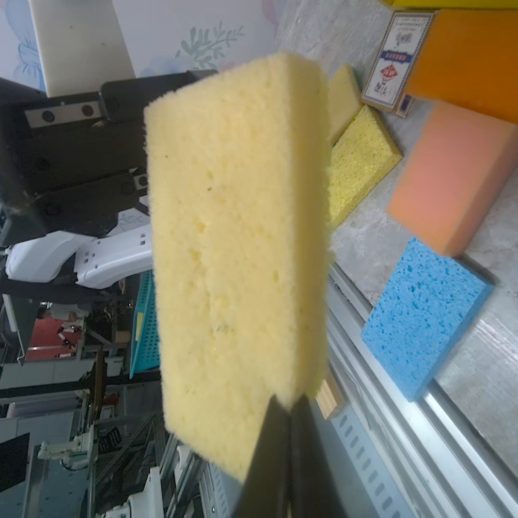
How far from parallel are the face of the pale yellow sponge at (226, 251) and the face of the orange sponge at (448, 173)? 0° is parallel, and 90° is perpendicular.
24°

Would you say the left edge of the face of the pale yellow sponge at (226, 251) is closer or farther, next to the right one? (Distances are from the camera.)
farther

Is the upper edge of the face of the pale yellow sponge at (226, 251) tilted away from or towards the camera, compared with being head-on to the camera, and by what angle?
6° towards

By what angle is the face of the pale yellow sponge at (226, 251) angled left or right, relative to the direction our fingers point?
38° left

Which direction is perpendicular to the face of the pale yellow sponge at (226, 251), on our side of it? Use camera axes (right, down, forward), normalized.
(-0.64, 0.10, -0.76)

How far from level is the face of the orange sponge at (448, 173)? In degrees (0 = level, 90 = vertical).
0°

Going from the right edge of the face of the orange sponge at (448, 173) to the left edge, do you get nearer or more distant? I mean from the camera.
more distant

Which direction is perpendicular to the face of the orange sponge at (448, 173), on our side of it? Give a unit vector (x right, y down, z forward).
(-0.88, -0.07, -0.47)

